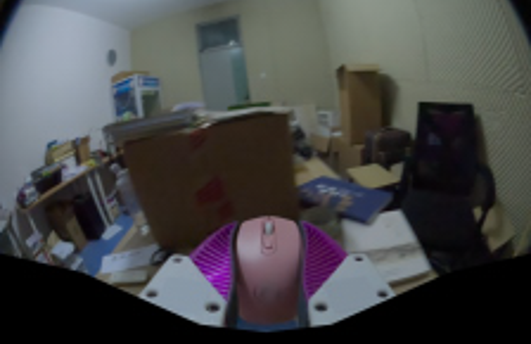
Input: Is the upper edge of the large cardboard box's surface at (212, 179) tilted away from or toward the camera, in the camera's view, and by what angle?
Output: 21° toward the camera
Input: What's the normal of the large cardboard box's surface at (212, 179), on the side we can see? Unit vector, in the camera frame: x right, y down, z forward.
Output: x=0.18, y=0.32, z=-0.93
